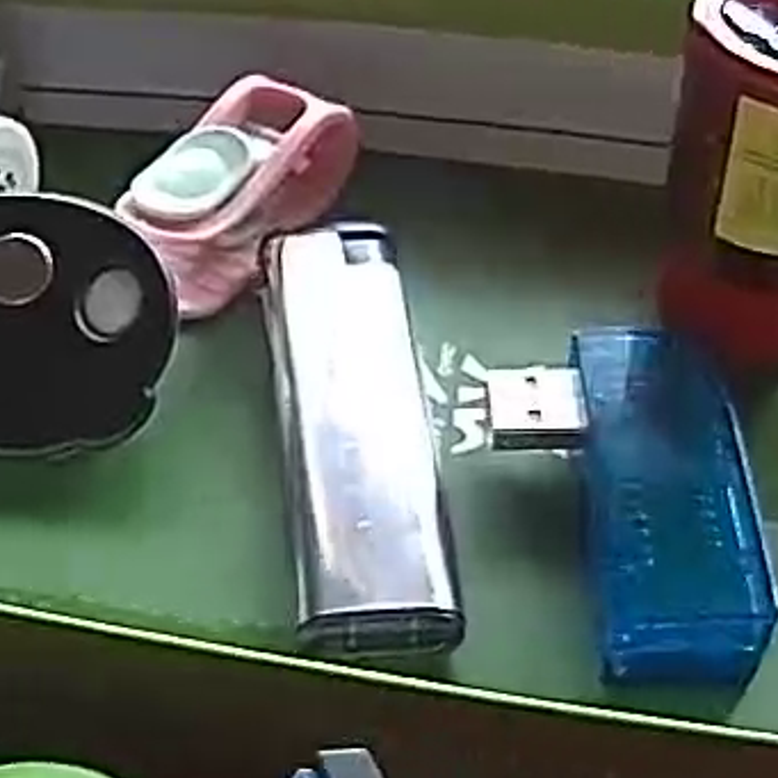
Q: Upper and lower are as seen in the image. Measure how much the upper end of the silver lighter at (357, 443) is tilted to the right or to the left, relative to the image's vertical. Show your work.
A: Ends: upper (323, 225); lower (386, 662)
Result: 8° left
